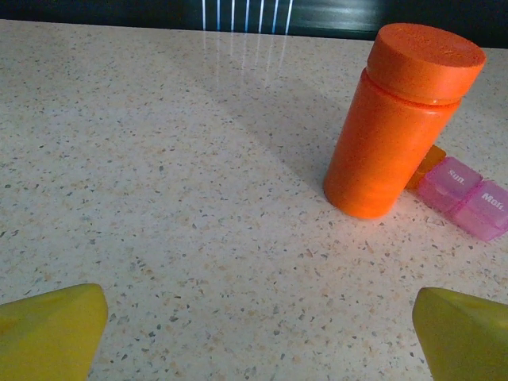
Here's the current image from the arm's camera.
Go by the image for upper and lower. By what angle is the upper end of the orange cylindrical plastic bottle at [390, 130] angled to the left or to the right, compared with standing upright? 1° left
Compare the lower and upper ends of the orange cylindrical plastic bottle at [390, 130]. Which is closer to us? upper
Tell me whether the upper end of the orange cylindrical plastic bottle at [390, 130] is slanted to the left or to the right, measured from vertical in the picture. right
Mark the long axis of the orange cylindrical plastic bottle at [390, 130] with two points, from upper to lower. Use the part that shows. [439, 29] and [348, 214]
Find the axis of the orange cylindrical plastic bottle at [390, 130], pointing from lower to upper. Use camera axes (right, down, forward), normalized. [0.09, -0.68, -0.73]
